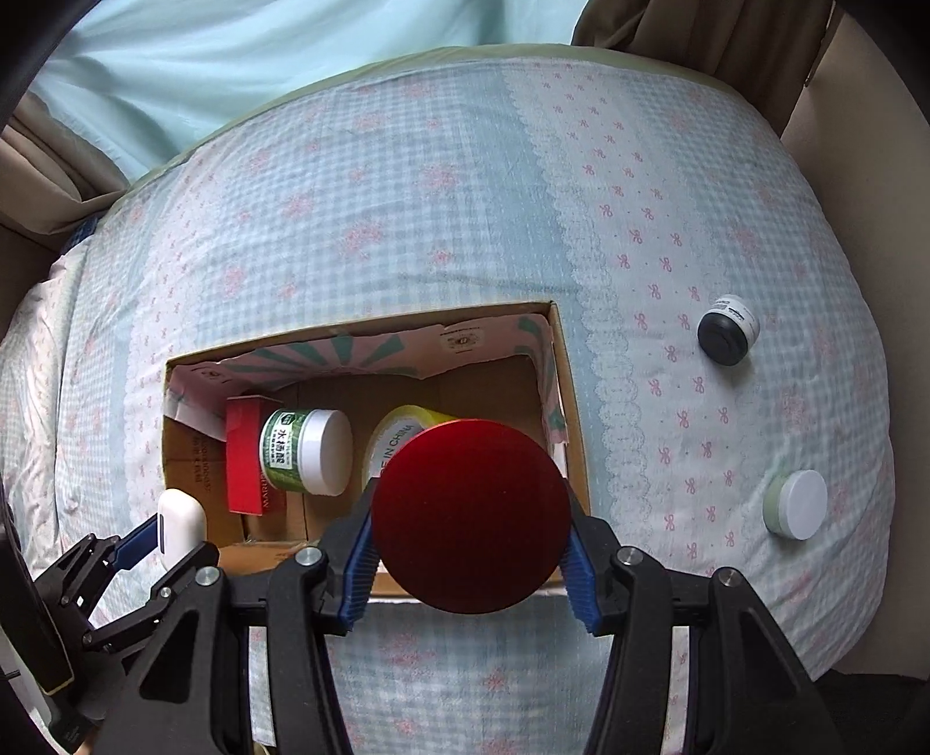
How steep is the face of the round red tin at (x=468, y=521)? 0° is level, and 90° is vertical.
6 deg.
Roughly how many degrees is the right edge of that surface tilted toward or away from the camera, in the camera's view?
0 deg.
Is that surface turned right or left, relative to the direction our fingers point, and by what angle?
0 deg.
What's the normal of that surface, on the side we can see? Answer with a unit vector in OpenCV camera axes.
x=0.00, y=-0.24, z=-0.97
